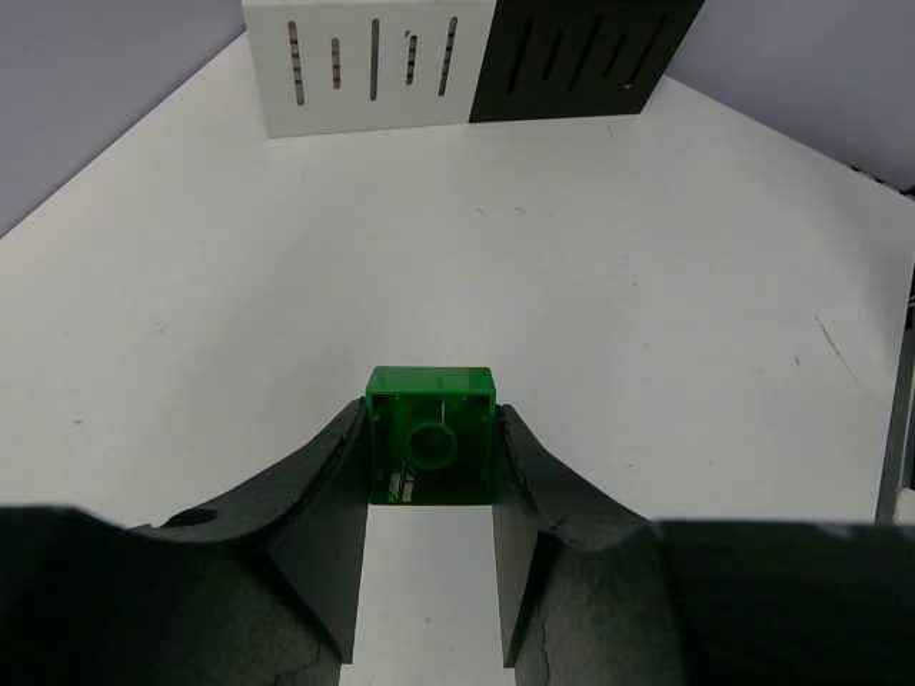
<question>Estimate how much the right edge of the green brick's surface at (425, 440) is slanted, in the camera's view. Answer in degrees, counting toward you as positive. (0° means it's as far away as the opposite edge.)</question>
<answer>-1</answer>
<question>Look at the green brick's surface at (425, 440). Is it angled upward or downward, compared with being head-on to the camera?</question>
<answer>Down.</answer>
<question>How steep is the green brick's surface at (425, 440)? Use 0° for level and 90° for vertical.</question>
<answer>34°.</answer>
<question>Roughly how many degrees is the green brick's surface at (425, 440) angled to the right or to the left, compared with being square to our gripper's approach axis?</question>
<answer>6° right.</answer>
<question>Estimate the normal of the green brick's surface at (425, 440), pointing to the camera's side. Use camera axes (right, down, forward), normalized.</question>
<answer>[0.08, 0.17, -0.98]</answer>
